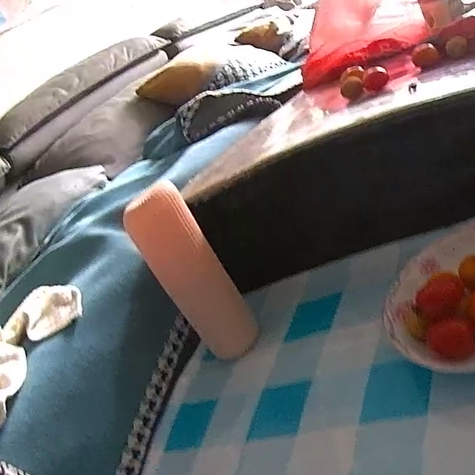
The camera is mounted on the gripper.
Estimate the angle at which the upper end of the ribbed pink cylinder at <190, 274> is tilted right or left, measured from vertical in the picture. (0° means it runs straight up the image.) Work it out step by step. Ends: upper <142, 193>; lower <243, 353>
Result: 32° left
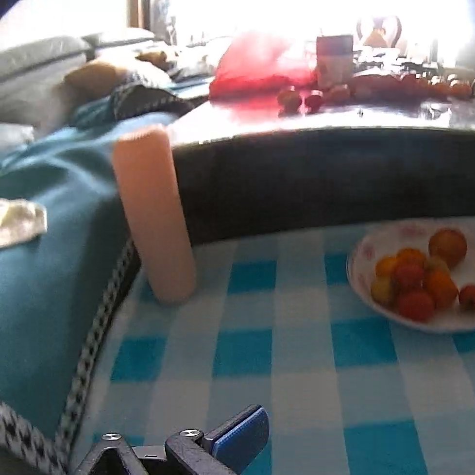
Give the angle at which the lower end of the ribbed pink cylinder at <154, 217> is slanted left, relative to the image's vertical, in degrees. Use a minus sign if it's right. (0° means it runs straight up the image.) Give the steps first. Ends: lower <177, 303>; upper <140, 130>
Result: -12
